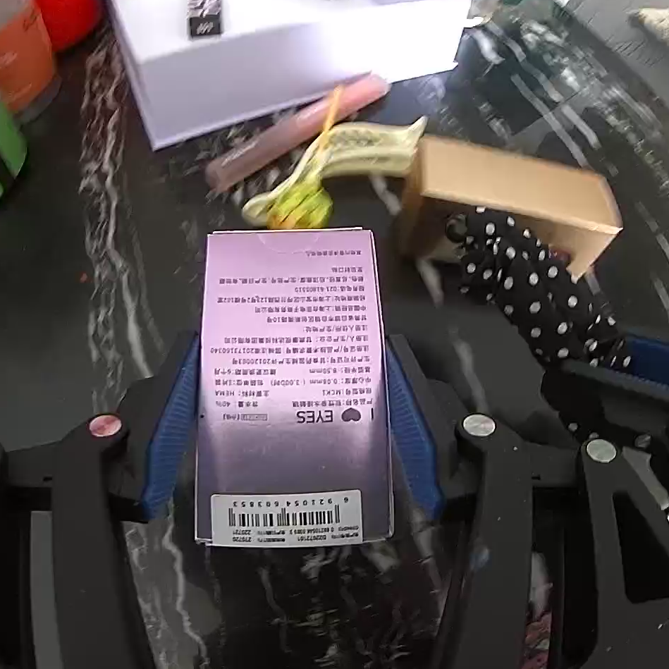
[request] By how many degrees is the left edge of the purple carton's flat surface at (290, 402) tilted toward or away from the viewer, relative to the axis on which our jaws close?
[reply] 0 degrees
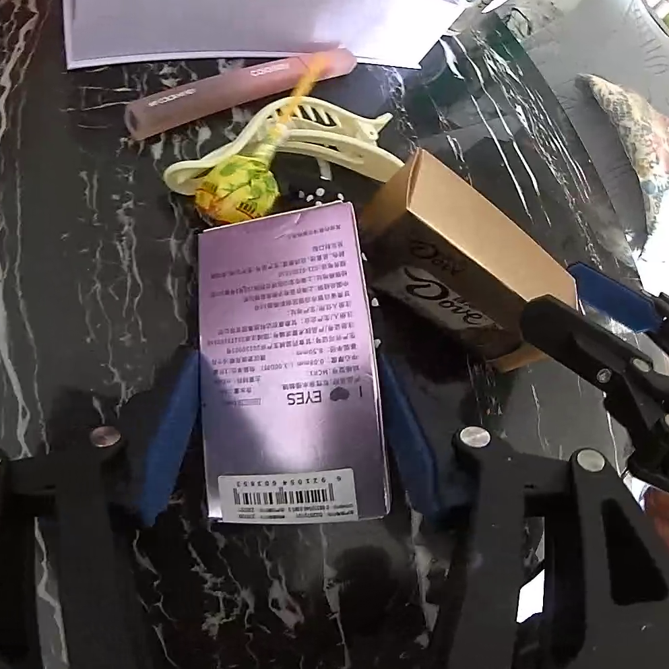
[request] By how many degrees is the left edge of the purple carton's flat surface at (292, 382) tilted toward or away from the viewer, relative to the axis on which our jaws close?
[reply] away from the viewer by 9 degrees
